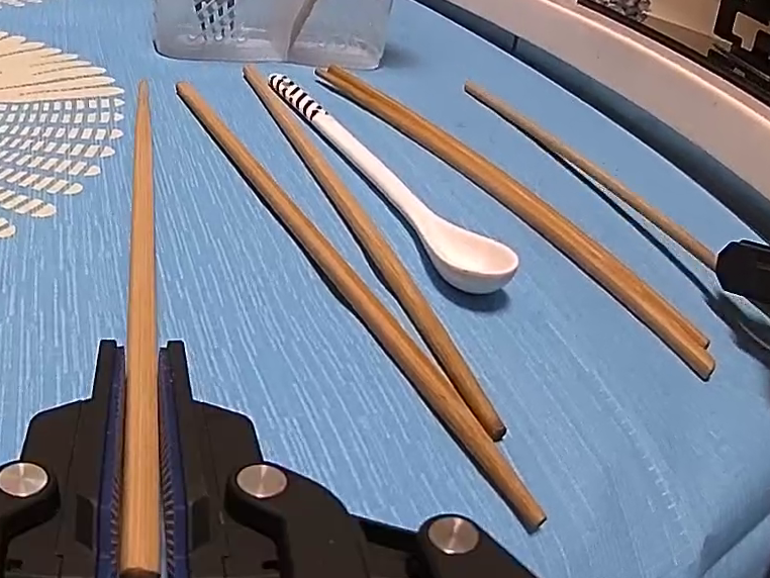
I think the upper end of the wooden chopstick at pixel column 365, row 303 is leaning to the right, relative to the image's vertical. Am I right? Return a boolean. false
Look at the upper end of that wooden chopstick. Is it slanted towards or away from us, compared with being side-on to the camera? away
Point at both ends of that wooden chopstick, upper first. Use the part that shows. column 175, row 85 and column 539, row 527
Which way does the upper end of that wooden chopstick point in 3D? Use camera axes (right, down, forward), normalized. [-0.55, -0.60, 0.58]
